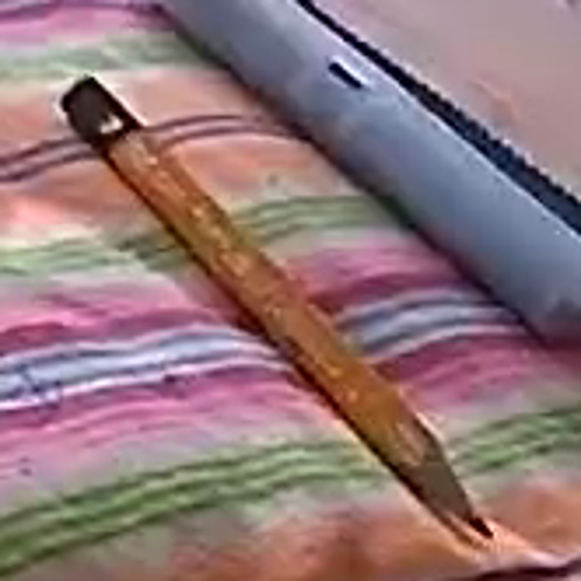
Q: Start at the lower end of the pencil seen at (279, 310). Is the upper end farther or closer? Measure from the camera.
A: Farther
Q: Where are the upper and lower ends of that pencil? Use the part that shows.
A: (66, 90) and (487, 535)
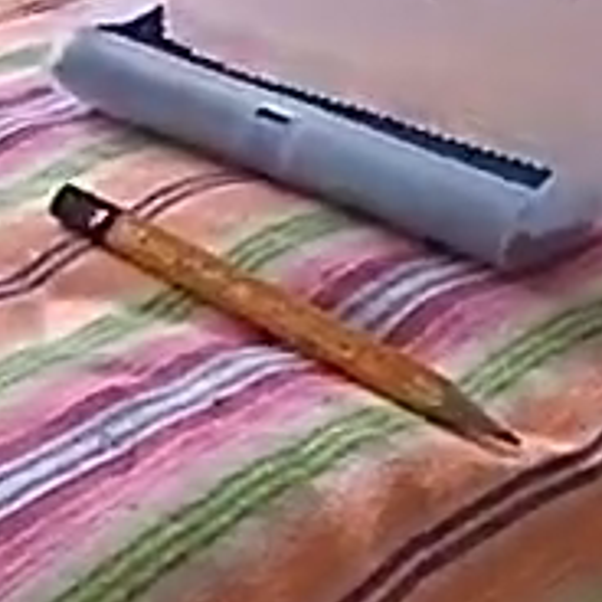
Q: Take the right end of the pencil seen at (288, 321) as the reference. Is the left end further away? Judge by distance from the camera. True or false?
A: True
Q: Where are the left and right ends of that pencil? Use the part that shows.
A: (49, 199) and (523, 449)
